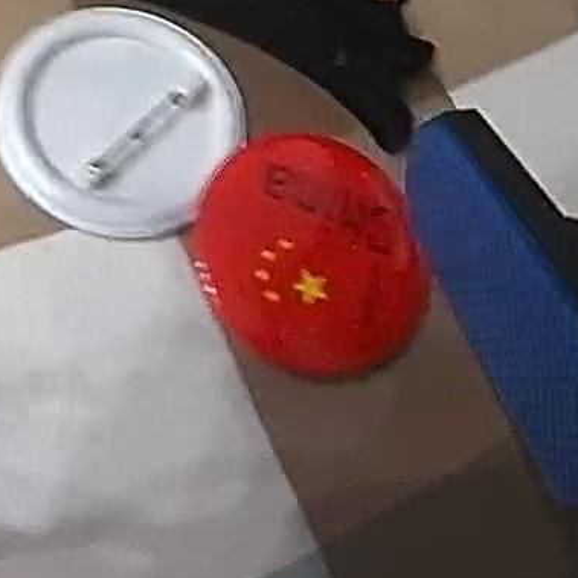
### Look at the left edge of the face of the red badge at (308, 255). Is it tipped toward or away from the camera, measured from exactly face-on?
toward

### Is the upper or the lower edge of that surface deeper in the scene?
upper

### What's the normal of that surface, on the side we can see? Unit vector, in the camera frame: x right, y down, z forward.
x=0.45, y=-0.31, z=-0.84

